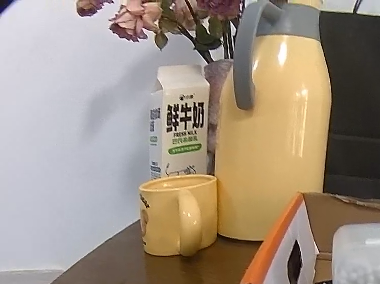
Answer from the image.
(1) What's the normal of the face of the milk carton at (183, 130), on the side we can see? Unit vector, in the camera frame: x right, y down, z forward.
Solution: (0.34, 0.01, -0.94)
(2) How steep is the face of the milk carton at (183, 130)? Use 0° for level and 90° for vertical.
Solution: 88°
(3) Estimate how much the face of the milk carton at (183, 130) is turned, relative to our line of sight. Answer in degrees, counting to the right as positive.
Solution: 19
